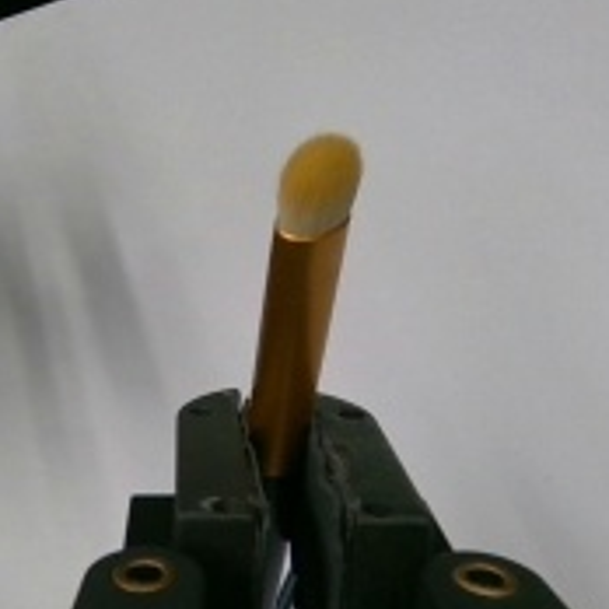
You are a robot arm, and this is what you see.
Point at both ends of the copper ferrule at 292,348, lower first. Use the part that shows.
270,475 and 314,217
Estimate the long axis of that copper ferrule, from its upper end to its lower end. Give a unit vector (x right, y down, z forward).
(-0.14, 0.85, 0.50)
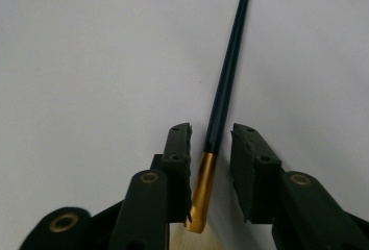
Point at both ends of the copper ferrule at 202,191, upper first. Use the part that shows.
209,153 and 195,232
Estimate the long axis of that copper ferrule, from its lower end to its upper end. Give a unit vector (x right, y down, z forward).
(0.21, -0.93, 0.29)
